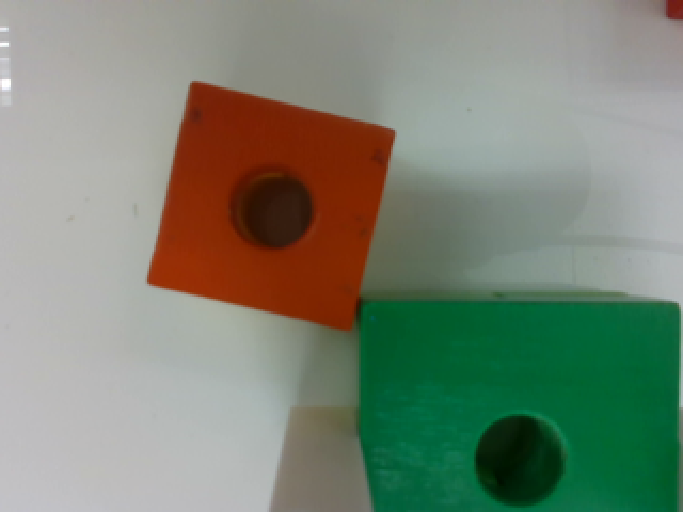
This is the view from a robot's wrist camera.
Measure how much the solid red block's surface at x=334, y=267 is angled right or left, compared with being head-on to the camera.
0 degrees

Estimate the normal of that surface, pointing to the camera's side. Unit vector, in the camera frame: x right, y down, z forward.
(0.01, -0.03, -1.00)

